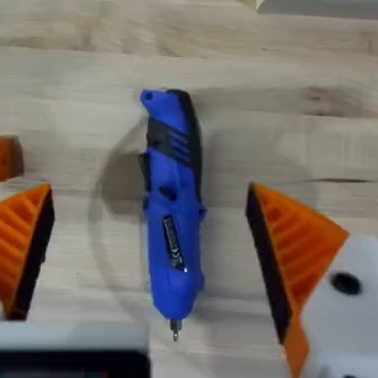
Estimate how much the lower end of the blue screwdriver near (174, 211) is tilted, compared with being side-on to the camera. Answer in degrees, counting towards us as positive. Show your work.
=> Ends: lower (176, 341); upper (171, 89)
Axis, upper to lower (right, down, forward): x=0.01, y=1.00, z=0.07
Result: -8
